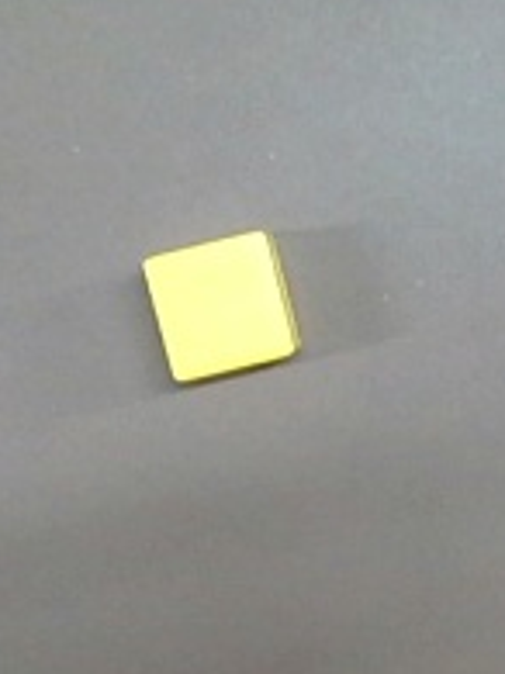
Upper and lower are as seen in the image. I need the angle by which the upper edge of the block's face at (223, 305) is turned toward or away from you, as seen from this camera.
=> Toward by 3 degrees
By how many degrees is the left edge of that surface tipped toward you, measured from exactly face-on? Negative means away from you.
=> -6
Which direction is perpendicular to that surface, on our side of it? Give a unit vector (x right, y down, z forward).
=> (-0.09, 0.07, -0.99)
